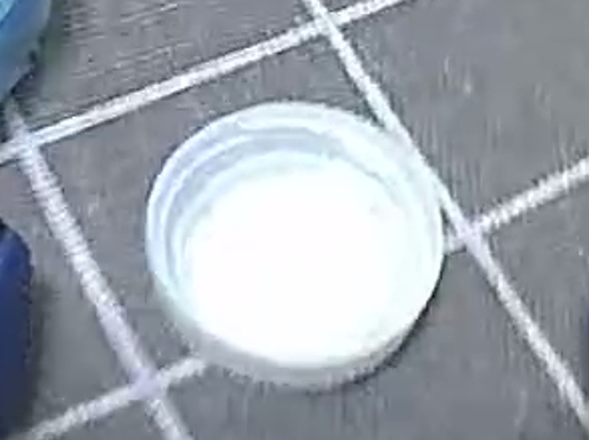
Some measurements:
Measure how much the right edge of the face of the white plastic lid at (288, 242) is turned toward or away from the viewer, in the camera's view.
0°.
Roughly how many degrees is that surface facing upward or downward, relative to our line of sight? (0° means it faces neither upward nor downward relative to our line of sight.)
Up by 13°.
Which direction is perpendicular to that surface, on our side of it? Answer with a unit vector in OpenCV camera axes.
x=0.00, y=-0.24, z=-0.97
